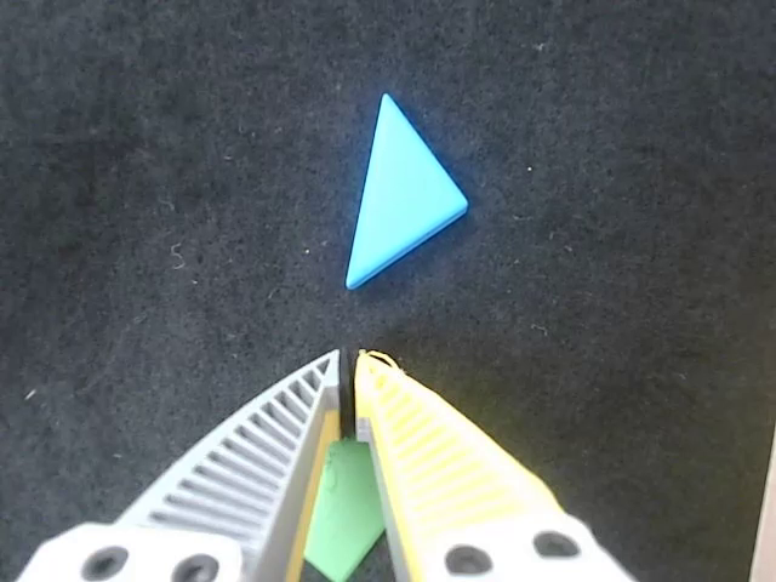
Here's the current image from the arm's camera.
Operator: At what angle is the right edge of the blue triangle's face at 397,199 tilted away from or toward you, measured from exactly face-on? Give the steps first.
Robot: Normal (right, down, forward): [-0.07, -0.07, -0.99]
Result: 3 deg toward
